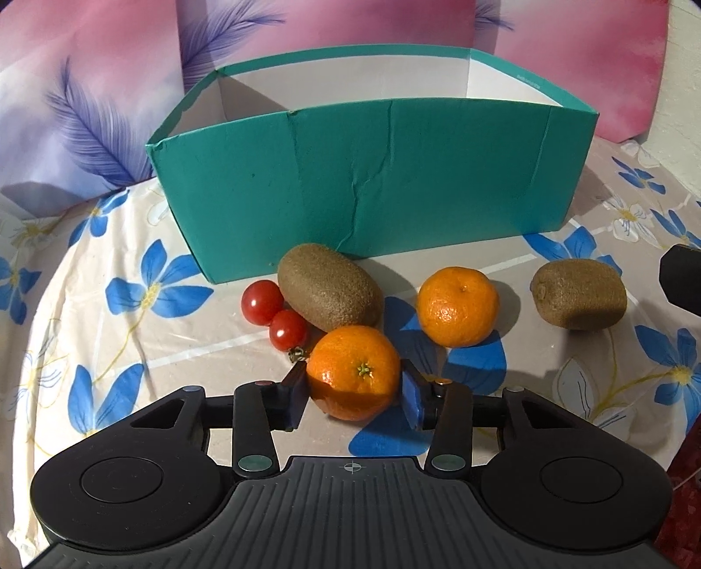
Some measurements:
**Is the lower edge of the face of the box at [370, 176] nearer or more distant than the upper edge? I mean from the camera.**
more distant

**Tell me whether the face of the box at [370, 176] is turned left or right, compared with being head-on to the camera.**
right

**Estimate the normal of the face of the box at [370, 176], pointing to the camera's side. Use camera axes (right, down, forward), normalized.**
x=0.18, y=0.75, z=-0.63

